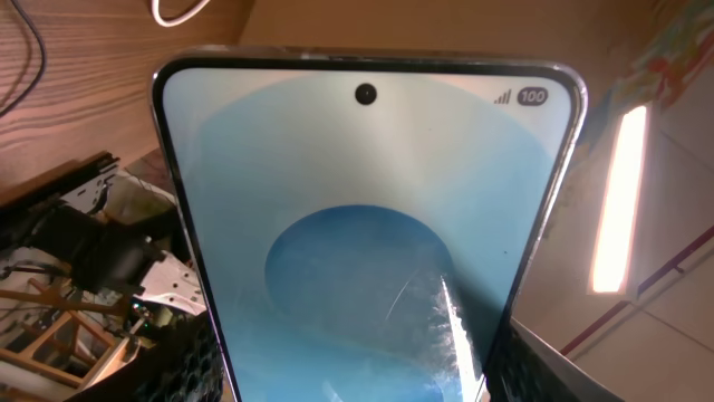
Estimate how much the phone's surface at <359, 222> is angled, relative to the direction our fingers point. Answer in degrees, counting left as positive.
1

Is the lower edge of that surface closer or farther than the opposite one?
Farther

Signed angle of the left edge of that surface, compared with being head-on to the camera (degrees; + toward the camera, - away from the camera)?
-1

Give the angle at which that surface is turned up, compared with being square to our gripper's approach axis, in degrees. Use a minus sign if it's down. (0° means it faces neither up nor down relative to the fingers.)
-3

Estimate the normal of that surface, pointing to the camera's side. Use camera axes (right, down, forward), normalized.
(-0.03, 0.48, -0.88)

